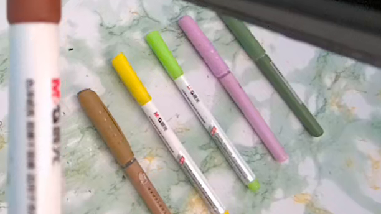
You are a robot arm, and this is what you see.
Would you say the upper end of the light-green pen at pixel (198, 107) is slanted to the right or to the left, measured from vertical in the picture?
left

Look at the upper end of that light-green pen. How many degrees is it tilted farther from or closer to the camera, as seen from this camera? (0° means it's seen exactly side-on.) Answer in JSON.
{"direction": "closer", "degrees": 10}

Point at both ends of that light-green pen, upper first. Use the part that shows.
(148, 33) and (256, 191)

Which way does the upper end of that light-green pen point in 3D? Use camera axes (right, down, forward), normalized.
x=-0.55, y=-0.82, z=-0.16

